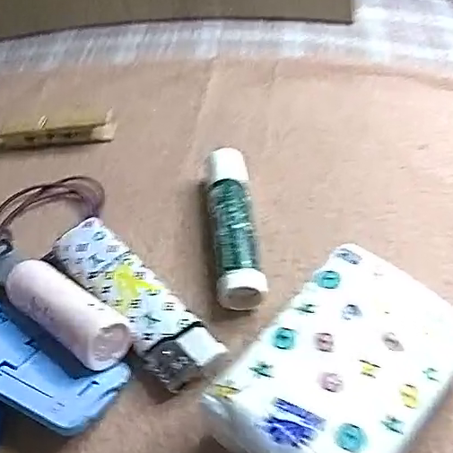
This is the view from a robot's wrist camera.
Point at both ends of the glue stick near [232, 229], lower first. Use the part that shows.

[241, 312] and [221, 147]

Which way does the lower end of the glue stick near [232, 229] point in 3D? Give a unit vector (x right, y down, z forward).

[0.08, 0.77, -0.63]

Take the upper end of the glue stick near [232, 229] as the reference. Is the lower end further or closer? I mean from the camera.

closer

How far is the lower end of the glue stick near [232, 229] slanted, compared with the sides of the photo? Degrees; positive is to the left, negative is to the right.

-7

